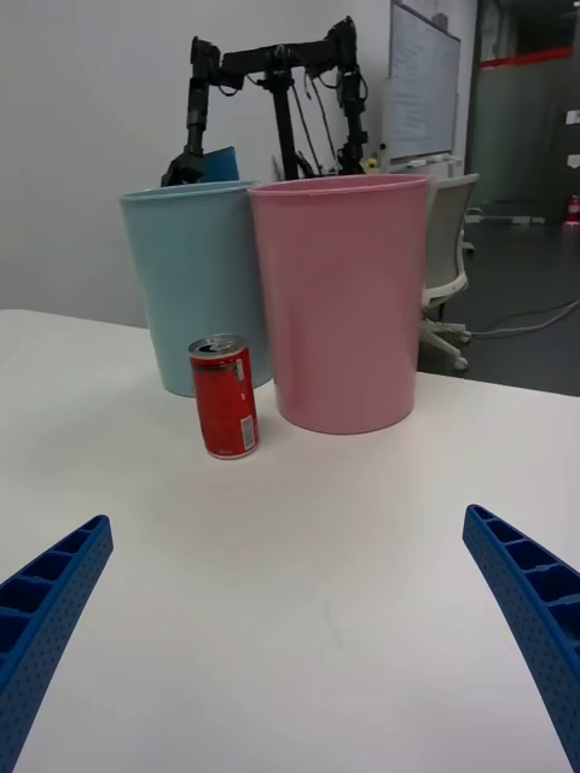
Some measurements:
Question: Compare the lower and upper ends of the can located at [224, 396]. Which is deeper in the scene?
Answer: the lower end

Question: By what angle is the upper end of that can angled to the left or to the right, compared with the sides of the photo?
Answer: to the left by 6°

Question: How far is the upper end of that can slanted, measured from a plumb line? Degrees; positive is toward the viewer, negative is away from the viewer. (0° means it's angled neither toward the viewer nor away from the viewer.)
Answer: -2

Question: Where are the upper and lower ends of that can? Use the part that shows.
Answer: [218, 334] and [231, 458]

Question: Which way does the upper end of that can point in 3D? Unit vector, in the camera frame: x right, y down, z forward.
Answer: (-0.04, -0.91, -0.41)

